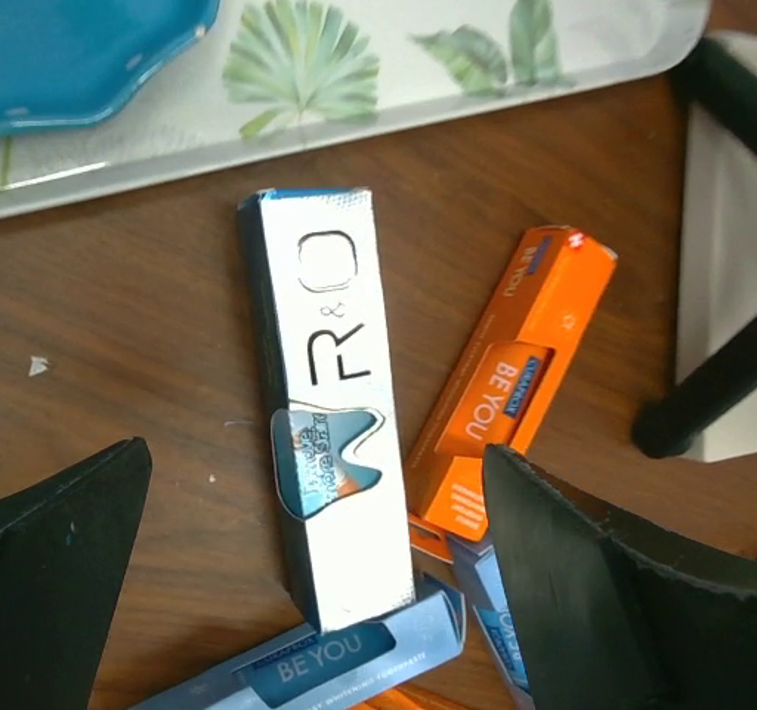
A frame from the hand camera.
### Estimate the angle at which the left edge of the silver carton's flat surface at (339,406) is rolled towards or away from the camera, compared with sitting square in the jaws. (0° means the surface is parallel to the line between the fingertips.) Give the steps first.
Normal (right, down, forward): (0.40, 0.13, -0.91)
Line between the fingertips: (1.00, 0.01, 0.07)
Result: 20° towards

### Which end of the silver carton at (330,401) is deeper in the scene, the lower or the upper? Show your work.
Ends: upper (305,186); lower (356,627)
Axis, lower to upper (right, down, forward): (-0.10, -0.98, -0.19)
Result: lower

